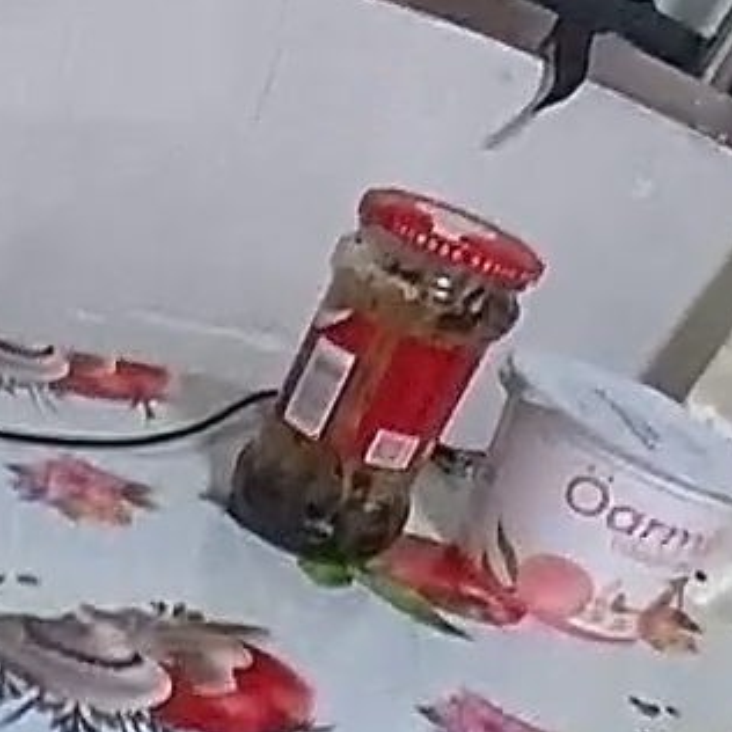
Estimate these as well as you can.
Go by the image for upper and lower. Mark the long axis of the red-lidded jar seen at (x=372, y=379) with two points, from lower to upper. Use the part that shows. (x=287, y=553) and (x=462, y=209)
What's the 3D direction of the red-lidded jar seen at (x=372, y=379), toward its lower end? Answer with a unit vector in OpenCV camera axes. [-0.40, 0.88, 0.27]
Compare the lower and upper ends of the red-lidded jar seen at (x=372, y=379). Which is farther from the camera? The lower end
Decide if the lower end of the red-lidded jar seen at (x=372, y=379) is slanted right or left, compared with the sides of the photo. Left
